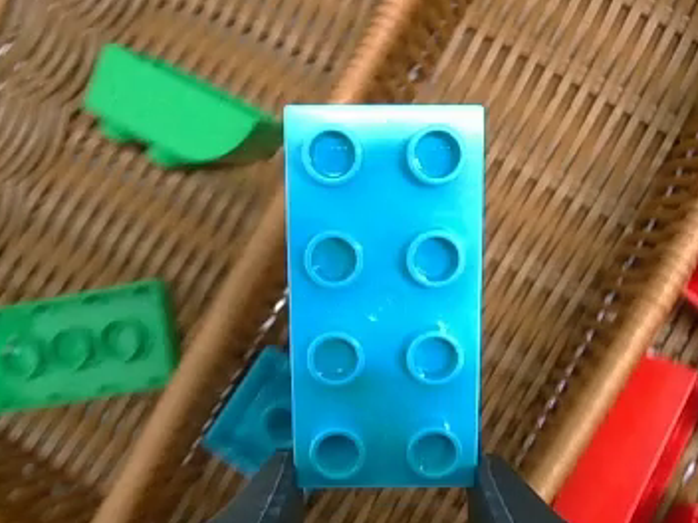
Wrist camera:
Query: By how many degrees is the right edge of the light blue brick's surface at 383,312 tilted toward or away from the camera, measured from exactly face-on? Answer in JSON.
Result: {"direction": "none", "degrees": 0}
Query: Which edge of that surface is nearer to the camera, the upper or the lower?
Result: The upper edge
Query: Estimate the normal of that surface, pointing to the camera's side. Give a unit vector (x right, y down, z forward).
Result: [-0.04, 0.11, -0.99]
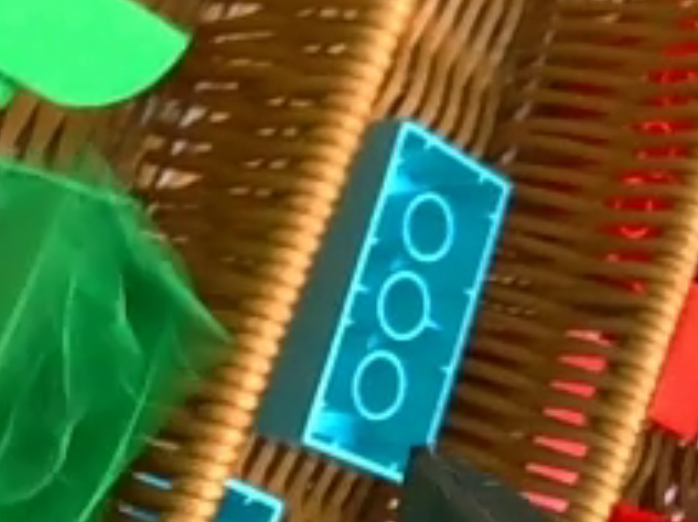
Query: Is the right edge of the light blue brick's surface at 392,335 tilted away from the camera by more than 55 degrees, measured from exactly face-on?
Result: No
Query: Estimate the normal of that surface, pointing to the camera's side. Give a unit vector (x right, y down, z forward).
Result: [0.57, -0.02, -0.82]
